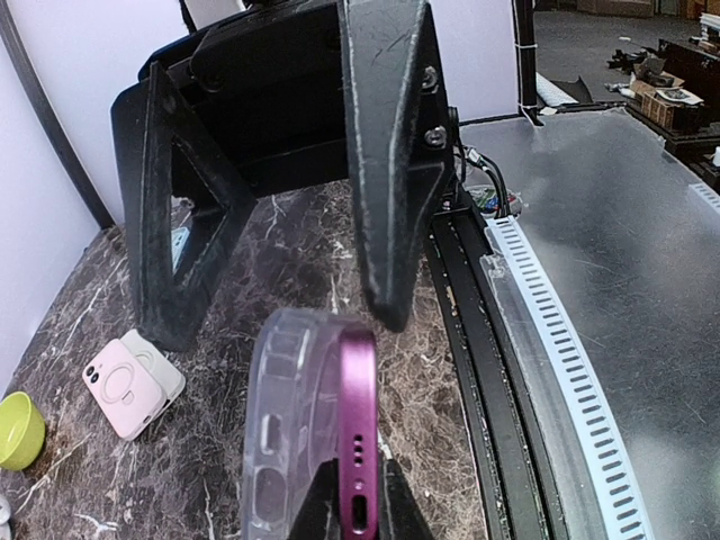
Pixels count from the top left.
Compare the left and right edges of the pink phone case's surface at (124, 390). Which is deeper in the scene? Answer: Left
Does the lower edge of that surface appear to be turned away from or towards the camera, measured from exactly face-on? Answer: Towards
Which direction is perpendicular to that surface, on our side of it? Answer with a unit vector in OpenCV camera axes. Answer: [-0.21, -0.69, -0.69]
